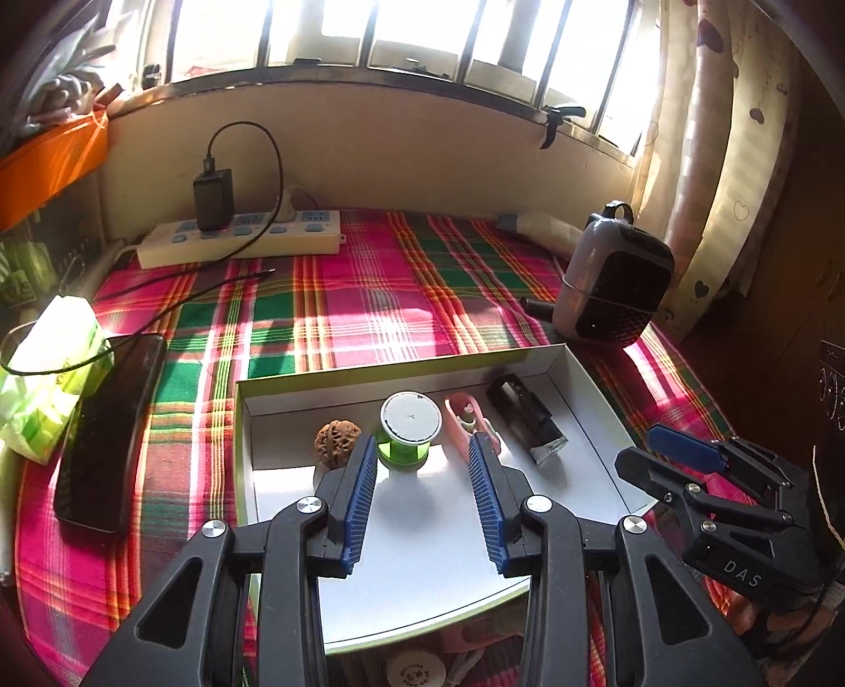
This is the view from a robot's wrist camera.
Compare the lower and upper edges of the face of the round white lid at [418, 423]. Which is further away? Upper
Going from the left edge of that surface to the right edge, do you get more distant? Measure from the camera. Yes
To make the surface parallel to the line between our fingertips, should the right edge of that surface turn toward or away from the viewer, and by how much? Turn it toward the viewer by 11°
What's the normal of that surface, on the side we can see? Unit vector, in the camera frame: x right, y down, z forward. x=0.20, y=-0.69, z=-0.70
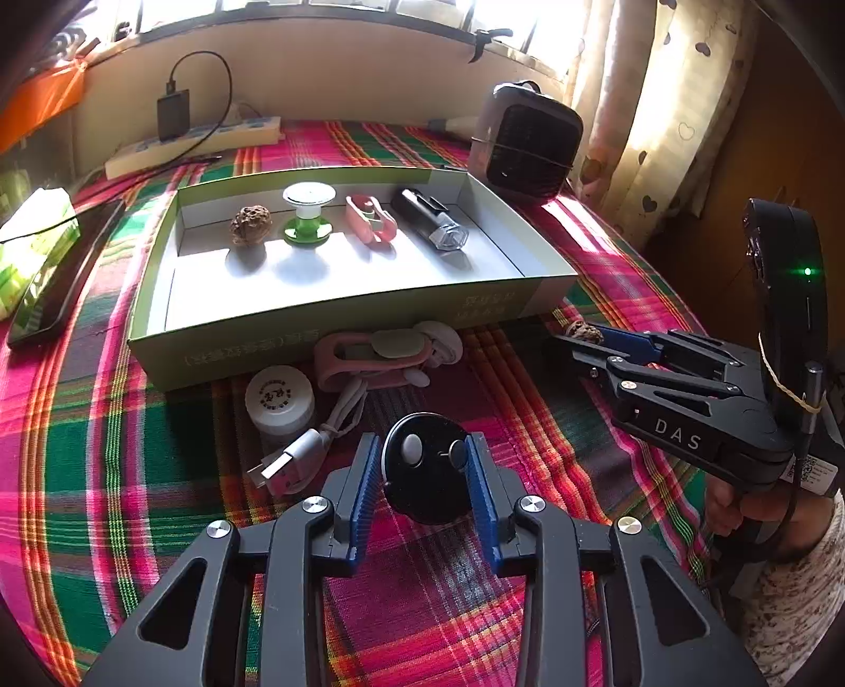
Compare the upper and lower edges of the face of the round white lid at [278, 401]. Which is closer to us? Lower
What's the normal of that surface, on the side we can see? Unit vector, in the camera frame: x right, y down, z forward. x=0.20, y=-0.60, z=-0.78
